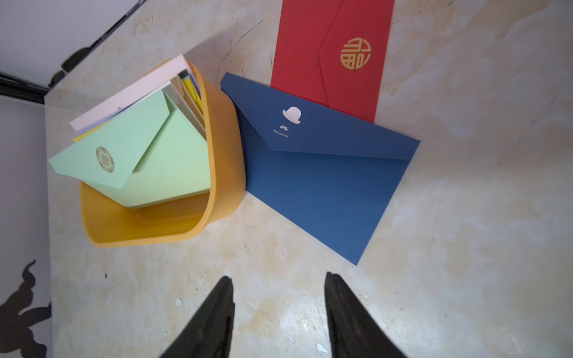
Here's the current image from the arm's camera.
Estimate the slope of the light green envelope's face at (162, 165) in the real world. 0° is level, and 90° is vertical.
51 deg

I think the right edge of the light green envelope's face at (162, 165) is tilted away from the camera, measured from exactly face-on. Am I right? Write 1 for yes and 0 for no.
0

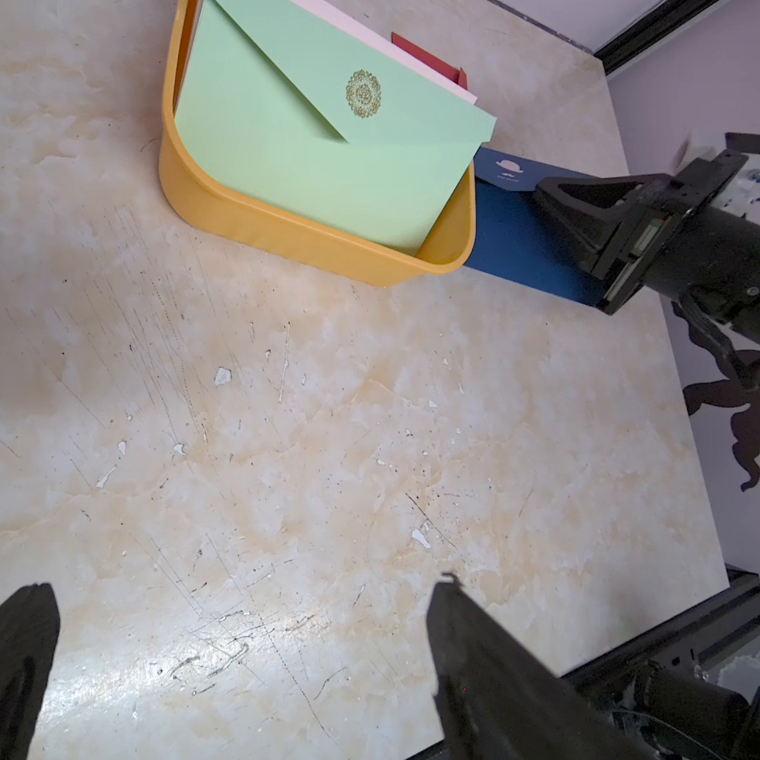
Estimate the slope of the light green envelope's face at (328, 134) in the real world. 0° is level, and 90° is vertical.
53 deg

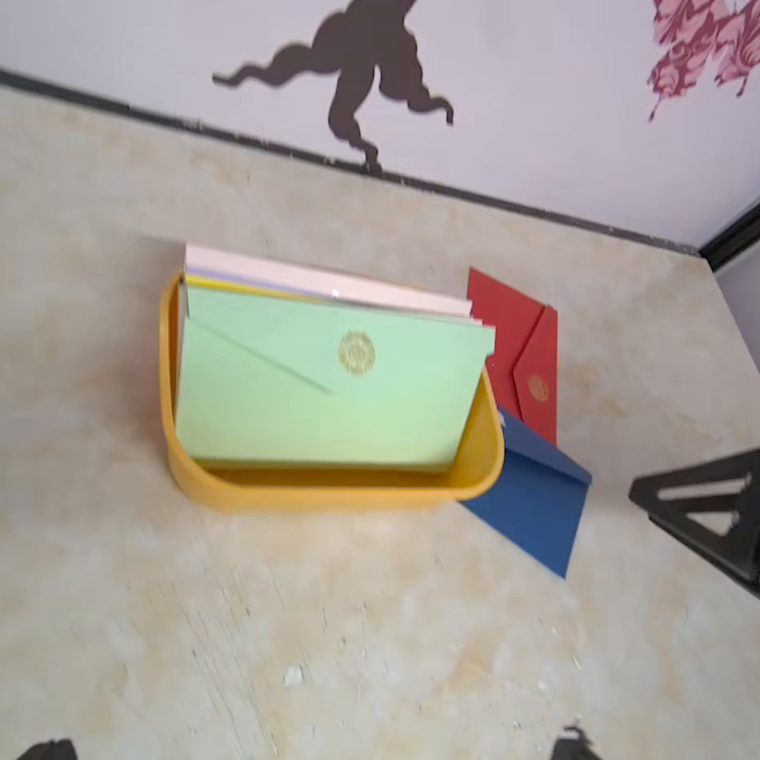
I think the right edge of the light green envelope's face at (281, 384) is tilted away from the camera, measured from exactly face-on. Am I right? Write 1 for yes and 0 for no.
1

